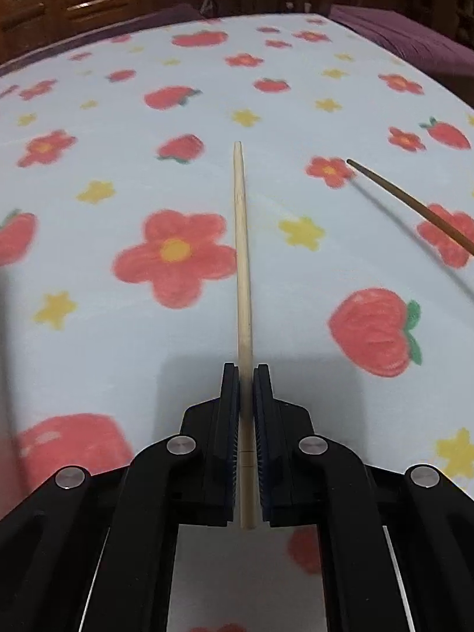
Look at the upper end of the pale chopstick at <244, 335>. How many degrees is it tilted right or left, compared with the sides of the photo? left by 2 degrees
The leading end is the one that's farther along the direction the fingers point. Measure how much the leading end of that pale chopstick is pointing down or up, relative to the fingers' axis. up by 42 degrees
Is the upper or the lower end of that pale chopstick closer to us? the lower end
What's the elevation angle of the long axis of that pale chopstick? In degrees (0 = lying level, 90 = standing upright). 0 degrees
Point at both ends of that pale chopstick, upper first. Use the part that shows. <238, 141> and <250, 529>
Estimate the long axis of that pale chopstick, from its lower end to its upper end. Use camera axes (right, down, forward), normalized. [-0.02, -0.88, 0.47]
